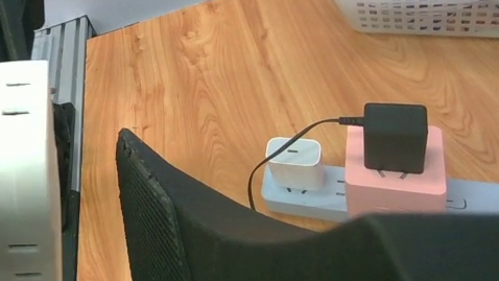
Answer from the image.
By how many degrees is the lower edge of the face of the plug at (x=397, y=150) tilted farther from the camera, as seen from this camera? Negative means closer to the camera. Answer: 55
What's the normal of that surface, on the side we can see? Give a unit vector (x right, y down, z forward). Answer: (-0.20, 0.81, -0.55)
